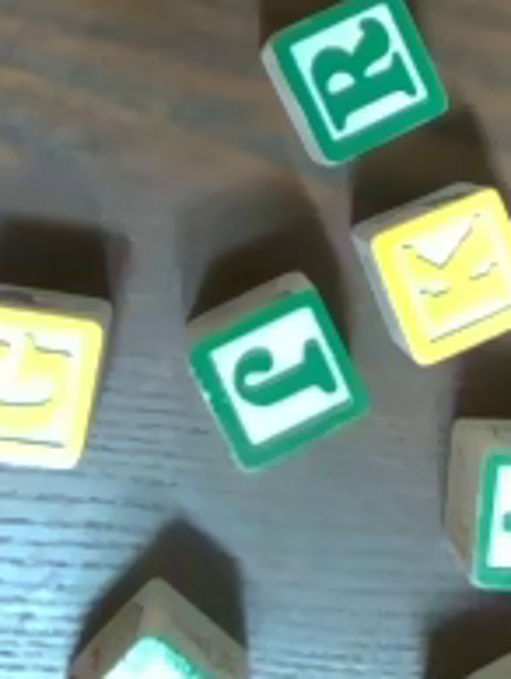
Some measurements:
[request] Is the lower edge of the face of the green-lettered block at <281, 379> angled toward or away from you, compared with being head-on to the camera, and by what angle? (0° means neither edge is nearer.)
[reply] 12 deg away from me
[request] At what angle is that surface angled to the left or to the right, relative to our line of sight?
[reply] 4 deg to the right
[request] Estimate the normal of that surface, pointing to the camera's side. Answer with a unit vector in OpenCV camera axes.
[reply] x=0.04, y=0.17, z=-0.98
